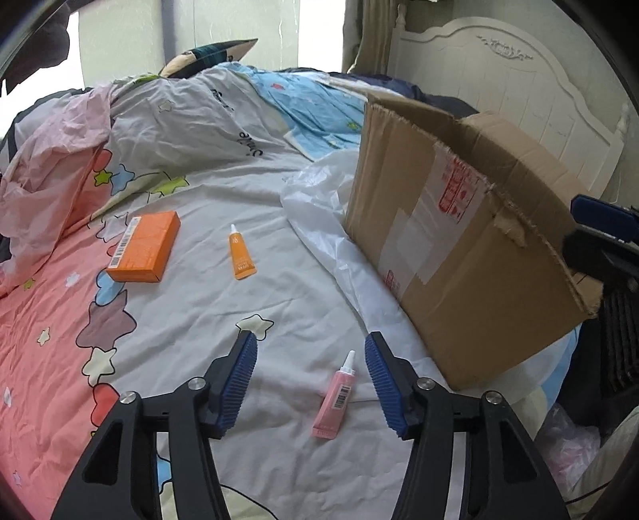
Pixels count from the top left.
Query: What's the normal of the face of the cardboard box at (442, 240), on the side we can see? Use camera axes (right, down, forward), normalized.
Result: x=-0.89, y=0.28, z=-0.36
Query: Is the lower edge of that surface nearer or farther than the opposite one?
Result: farther
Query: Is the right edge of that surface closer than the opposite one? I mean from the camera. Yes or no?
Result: yes
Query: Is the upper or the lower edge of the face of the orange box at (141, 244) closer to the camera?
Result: lower
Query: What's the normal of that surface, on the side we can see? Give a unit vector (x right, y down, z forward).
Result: x=0.12, y=-0.63, z=-0.77
